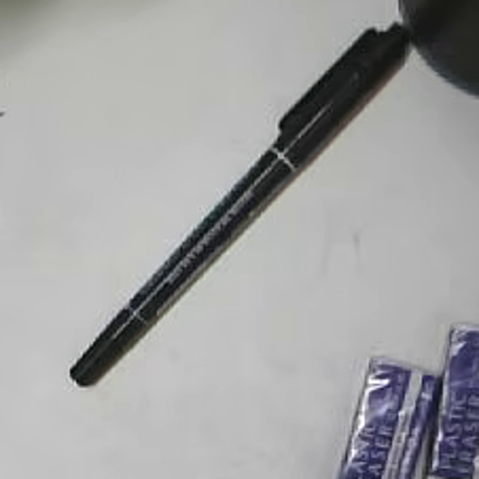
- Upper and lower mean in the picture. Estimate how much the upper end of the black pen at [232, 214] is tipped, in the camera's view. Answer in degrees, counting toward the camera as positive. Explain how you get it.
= Ends: upper [402, 27]; lower [78, 383]
Axis, lower to upper (right, down, forward): (0.67, -0.73, 0.13)
Result: -9
